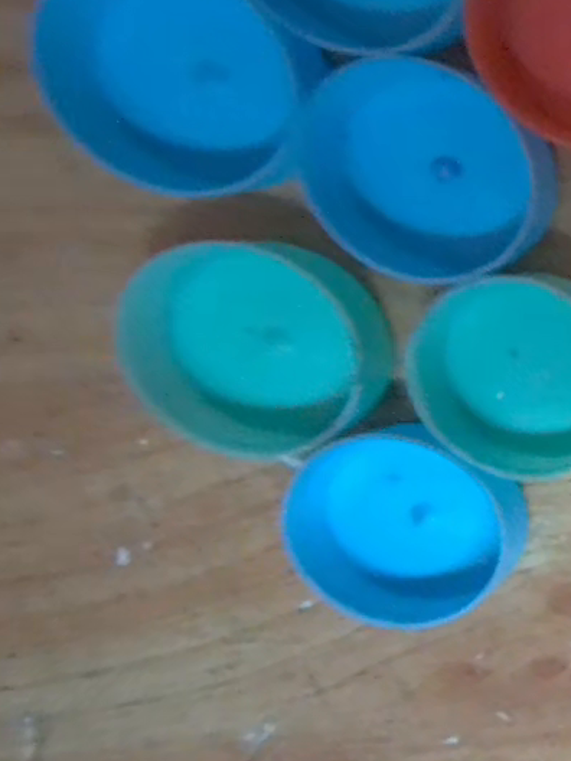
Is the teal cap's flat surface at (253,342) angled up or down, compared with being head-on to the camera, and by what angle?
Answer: 17 deg down
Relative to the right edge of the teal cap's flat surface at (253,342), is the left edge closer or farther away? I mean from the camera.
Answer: farther away
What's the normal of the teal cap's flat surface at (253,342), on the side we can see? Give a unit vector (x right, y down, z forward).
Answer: (-0.51, 0.28, -0.81)
